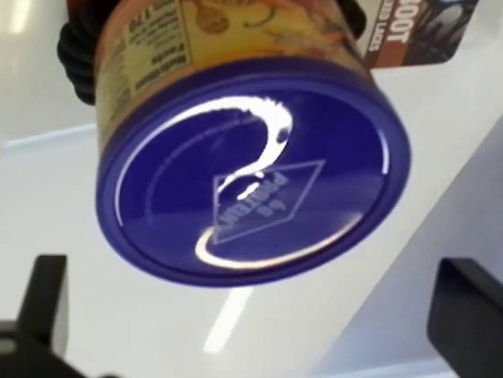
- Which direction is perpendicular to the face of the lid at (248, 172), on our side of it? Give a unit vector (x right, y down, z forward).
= x=0.20, y=0.66, z=-0.73
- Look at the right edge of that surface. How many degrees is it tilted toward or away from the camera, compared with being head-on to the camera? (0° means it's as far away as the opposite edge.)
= 15 deg away
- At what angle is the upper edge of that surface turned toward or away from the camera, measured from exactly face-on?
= 41 deg toward
